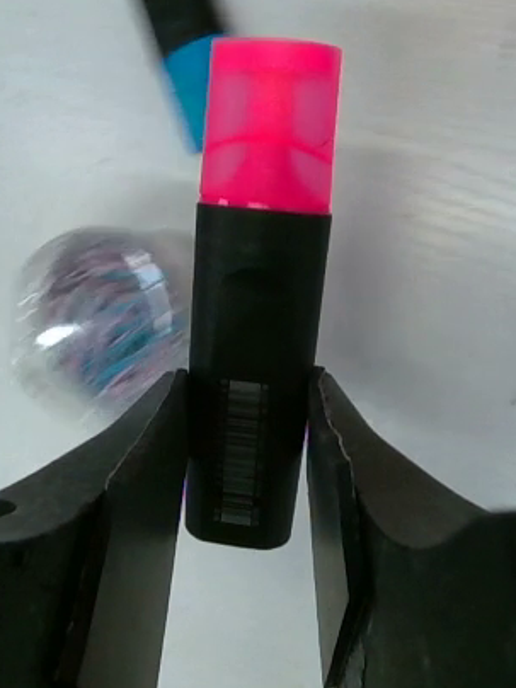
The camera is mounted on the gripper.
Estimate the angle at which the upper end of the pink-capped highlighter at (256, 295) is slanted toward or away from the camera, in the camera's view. 12 deg toward
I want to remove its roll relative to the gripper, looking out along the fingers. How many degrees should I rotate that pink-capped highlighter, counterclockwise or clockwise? Turn it 3 deg counterclockwise
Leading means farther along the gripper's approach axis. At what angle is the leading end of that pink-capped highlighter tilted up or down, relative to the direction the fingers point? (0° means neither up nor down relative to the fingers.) 51 deg up
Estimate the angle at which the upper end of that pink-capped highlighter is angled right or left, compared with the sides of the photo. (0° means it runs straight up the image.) 3 deg right
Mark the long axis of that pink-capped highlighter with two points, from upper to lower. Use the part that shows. (269, 39) and (244, 547)
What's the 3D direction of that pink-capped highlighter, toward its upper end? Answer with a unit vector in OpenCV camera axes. [0.05, -0.97, -0.25]
